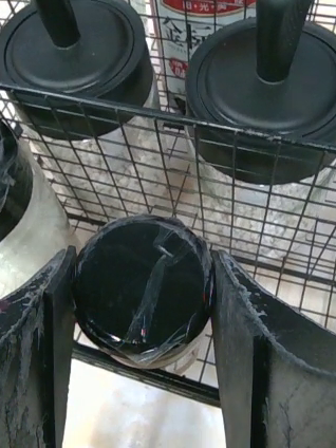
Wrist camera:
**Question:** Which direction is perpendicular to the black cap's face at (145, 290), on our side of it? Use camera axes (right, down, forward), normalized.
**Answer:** x=-0.03, y=-0.28, z=-0.96

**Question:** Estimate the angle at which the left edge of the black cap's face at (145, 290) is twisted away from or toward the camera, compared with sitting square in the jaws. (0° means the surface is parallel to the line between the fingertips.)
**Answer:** Away by 4°

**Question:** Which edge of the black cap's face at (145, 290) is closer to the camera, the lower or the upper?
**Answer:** Lower

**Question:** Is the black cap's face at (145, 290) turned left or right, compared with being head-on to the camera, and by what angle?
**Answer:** Left by 5°

